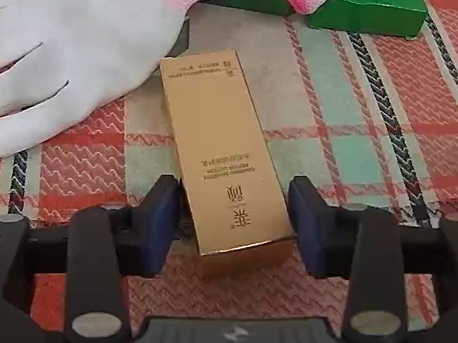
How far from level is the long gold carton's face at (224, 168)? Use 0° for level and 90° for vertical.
7°
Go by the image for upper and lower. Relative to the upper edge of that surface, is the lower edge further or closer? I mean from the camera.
closer
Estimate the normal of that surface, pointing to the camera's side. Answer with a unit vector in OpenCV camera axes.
[0.00, -0.44, -0.90]
